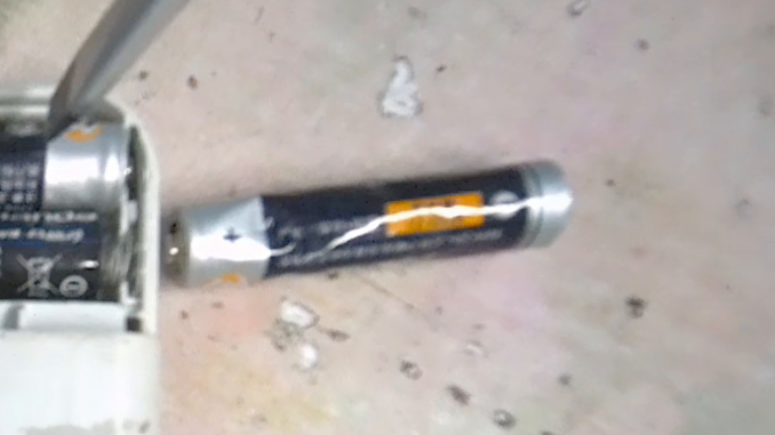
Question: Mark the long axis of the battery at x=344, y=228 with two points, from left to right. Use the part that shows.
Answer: x=165, y=252 and x=571, y=199

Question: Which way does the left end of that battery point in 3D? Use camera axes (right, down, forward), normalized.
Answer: x=-0.86, y=0.08, z=-0.50

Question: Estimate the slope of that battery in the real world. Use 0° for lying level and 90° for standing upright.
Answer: 4°

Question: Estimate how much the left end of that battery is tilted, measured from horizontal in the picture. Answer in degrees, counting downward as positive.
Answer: 7

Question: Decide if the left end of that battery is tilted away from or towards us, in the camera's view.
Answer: Towards us

